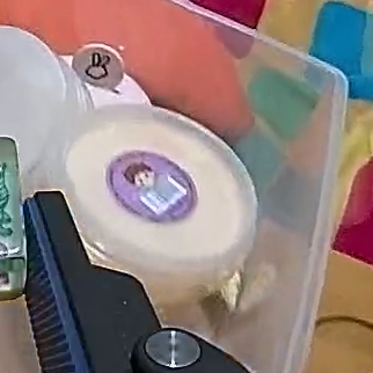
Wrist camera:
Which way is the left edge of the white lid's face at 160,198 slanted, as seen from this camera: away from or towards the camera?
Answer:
Towards.
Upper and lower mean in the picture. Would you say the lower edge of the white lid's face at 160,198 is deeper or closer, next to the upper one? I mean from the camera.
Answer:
Closer.
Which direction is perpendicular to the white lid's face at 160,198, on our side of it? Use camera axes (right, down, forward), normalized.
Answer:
(0.34, -0.65, -0.69)
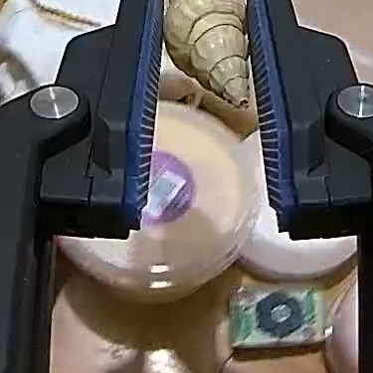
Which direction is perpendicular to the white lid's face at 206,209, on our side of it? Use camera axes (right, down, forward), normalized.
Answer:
(0.00, -0.43, -0.90)
